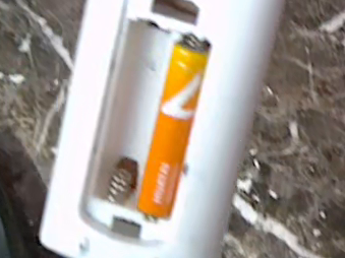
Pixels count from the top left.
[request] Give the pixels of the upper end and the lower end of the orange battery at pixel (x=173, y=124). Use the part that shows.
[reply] (x=194, y=35) and (x=152, y=217)
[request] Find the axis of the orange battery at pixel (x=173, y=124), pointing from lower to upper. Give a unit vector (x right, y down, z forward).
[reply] [0.22, -0.92, -0.33]
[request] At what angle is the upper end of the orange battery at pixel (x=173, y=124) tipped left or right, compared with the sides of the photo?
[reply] Right by 13°.
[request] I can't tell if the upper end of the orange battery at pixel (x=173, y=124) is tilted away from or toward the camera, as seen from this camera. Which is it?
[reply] Toward.
